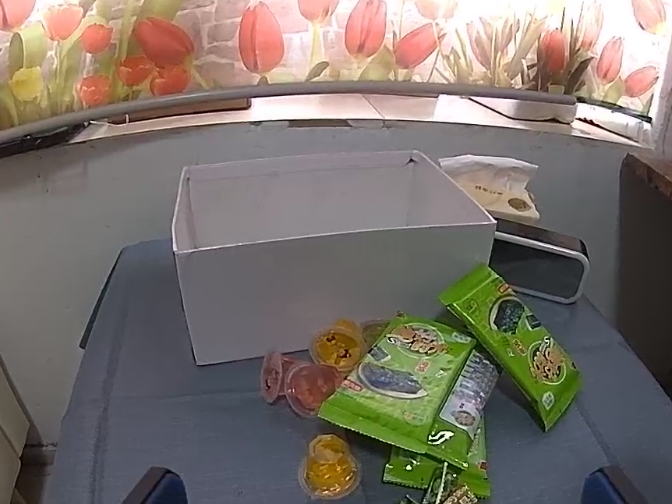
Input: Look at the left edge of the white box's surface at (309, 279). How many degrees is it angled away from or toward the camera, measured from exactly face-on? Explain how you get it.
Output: Normal (right, down, forward): x=0.24, y=0.49, z=-0.84
Result: Toward by 13°
